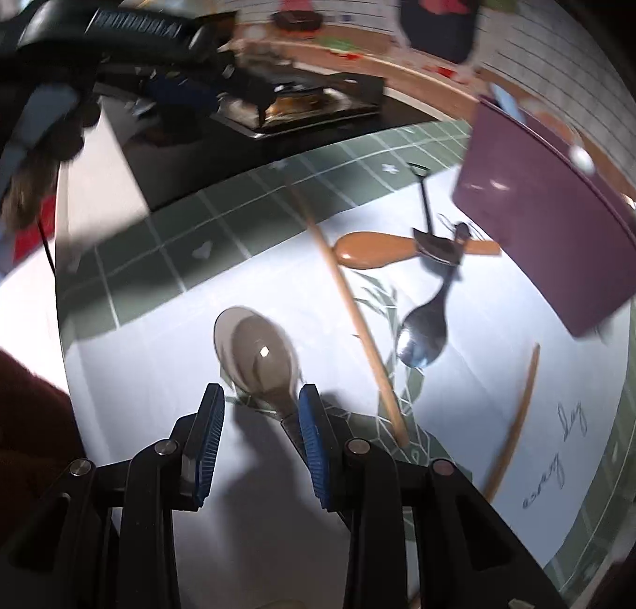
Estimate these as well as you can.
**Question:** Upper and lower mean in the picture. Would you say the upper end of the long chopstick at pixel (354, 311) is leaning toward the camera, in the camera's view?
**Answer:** Nope.

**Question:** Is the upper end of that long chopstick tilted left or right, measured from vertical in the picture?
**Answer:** Left.

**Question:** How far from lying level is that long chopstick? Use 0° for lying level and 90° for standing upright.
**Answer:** 1°.

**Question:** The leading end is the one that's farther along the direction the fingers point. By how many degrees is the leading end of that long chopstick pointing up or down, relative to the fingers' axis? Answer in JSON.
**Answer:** {"direction": "up", "degrees": 45}

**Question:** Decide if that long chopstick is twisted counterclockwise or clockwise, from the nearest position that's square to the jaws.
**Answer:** Counterclockwise.

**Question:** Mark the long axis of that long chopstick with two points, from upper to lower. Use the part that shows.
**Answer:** (288, 180) and (405, 447)

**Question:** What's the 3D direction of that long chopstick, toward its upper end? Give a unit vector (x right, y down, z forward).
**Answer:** (-0.32, -0.82, 0.47)

